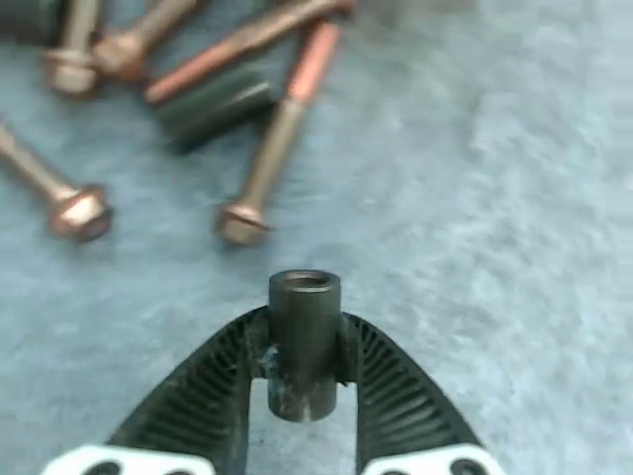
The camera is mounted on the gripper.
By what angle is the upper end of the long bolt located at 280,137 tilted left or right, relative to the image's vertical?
right by 24°
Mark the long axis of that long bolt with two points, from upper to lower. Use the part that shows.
331,21 and 233,242
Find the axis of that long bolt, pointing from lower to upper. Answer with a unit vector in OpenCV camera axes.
(0.39, -0.92, 0.06)
